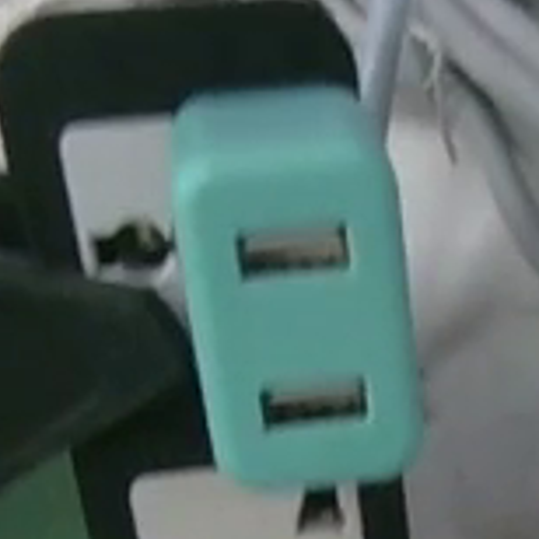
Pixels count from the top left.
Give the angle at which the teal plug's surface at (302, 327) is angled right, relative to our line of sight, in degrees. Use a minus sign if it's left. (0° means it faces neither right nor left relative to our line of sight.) 2
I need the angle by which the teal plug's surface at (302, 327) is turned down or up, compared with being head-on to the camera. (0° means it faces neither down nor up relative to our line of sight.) Down by 14 degrees
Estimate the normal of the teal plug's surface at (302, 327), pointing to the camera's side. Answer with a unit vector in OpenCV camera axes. (0.01, 0.21, -0.98)
